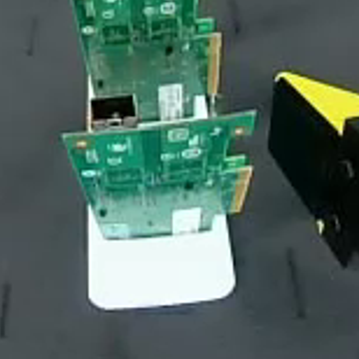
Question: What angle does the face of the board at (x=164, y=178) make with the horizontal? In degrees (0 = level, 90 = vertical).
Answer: 89°

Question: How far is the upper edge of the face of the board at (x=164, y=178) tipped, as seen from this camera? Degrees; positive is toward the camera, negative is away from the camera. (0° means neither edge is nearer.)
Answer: 64

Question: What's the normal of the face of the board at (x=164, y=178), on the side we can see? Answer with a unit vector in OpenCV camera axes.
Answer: x=0.13, y=0.90, z=-0.43

